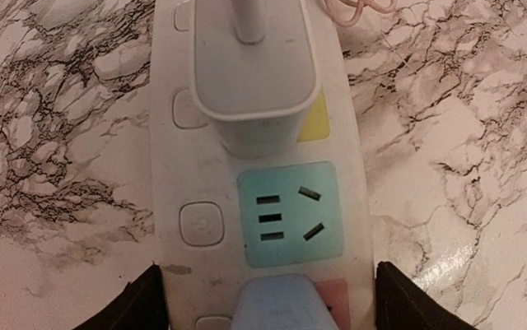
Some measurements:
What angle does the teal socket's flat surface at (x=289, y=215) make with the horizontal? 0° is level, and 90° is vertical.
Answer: 3 degrees
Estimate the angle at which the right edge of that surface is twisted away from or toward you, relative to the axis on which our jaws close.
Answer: Away by 1 degree
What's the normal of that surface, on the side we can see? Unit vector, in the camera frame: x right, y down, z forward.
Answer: (-0.02, -0.10, -1.00)
